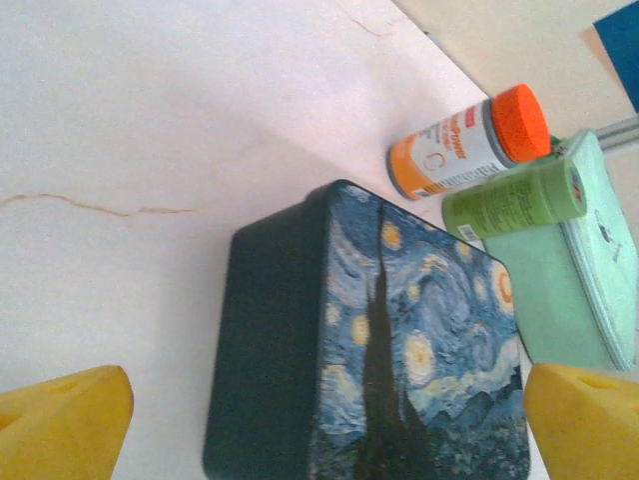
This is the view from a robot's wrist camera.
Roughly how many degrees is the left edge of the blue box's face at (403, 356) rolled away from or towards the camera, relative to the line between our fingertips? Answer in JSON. {"direction": "towards", "degrees": 42}
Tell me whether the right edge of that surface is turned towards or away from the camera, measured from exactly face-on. away
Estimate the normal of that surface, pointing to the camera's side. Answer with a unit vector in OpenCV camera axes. [0.65, -0.22, -0.72]
